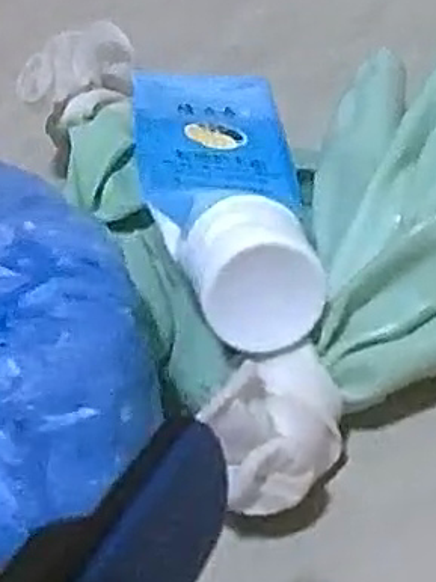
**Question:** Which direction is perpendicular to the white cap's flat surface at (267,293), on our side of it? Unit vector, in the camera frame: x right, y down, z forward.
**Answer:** (0.13, 0.45, -0.89)

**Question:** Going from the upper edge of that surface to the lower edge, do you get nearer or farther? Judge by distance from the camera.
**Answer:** farther

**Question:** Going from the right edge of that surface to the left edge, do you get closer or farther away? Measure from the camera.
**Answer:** closer

